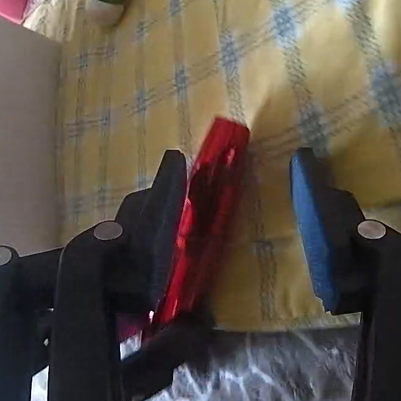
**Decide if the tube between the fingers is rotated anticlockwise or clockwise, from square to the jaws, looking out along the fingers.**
clockwise

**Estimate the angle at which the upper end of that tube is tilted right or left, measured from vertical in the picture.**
right by 14°

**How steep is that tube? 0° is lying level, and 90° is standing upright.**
2°

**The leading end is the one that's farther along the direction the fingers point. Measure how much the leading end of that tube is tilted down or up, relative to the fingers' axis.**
up by 58°

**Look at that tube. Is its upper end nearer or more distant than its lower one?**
nearer

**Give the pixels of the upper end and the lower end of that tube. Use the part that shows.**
x=233, y=120 and x=179, y=333

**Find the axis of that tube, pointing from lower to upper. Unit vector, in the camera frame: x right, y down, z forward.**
[0.24, -0.97, -0.09]

